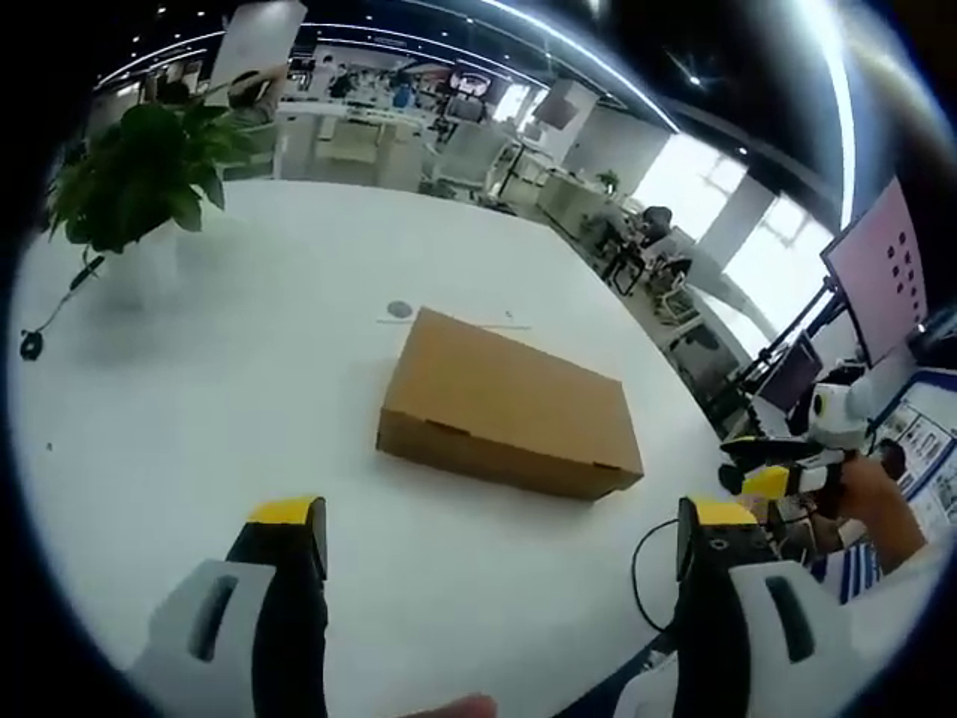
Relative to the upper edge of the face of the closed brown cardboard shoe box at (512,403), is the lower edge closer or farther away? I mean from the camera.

Closer

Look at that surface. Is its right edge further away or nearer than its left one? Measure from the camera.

Further away

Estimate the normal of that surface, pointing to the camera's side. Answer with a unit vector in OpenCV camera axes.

x=0.35, y=-0.65, z=-0.67

